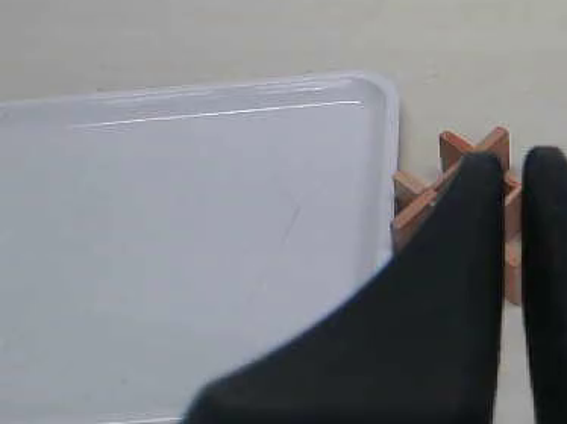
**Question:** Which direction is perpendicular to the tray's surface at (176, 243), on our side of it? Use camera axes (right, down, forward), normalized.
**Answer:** [-0.21, -0.67, -0.71]

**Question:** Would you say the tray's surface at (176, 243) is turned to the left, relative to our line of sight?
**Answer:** yes

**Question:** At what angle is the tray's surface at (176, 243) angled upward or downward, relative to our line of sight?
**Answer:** up by 43 degrees

